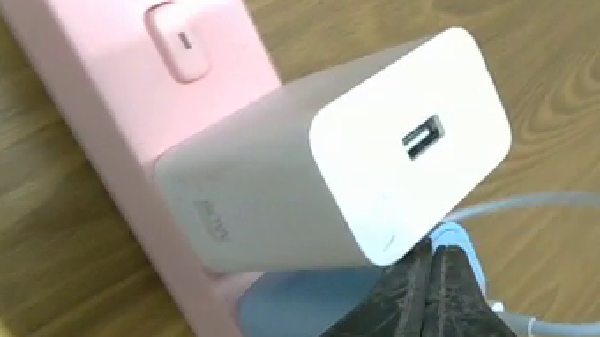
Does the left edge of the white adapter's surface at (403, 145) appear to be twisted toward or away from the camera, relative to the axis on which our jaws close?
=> toward
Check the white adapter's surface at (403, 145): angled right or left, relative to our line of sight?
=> right
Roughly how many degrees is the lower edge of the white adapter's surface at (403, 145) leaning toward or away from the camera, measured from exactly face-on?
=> toward by 6°
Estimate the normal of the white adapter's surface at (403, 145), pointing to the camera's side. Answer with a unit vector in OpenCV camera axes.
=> x=0.57, y=-0.05, z=-0.82
